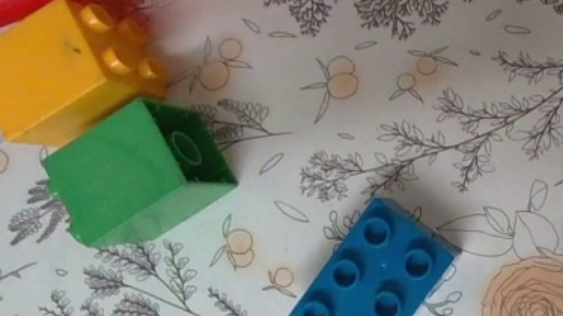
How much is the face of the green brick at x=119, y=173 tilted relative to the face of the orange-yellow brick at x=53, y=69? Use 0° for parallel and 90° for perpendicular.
1°
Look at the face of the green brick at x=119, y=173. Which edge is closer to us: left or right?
Right
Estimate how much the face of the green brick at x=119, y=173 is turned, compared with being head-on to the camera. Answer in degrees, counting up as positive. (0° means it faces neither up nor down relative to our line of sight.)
3
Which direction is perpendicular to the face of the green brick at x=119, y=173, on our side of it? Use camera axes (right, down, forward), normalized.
x=-0.41, y=-0.07, z=-0.91
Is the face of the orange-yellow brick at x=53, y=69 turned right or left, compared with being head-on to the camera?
Left
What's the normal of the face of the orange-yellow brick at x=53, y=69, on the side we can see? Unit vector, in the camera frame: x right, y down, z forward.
x=-0.40, y=-0.05, z=-0.92
